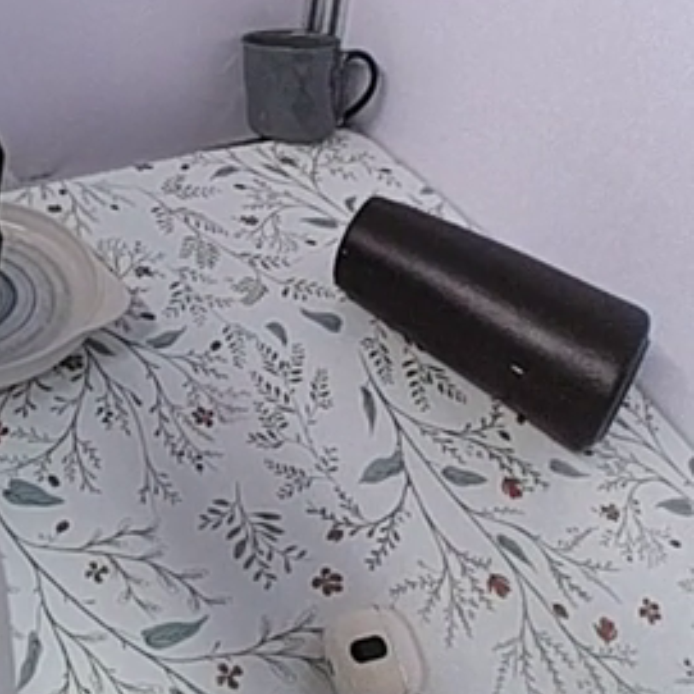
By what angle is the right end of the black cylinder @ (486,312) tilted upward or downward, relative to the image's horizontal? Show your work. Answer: Ends: right (623,398); left (346,233)
Result: 31 degrees down.
